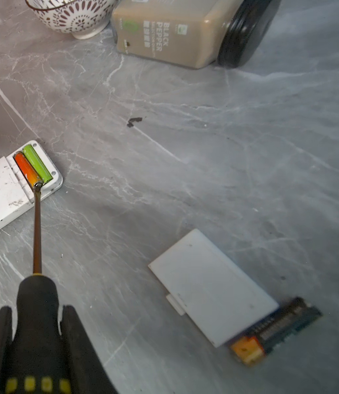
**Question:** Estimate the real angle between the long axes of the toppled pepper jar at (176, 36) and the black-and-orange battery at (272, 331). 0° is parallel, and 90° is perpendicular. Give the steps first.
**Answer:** Ends: right (261, 42); left (109, 31)
Axis, left to right (right, down, forward): [0.86, 0.47, -0.17]
Other ends: right (308, 302); left (238, 358)
Other axis, left to right: [0.67, -0.68, 0.29]
Result: 78°

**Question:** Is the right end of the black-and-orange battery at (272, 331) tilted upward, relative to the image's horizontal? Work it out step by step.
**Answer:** Ends: right (308, 302); left (238, 358)
Result: Yes

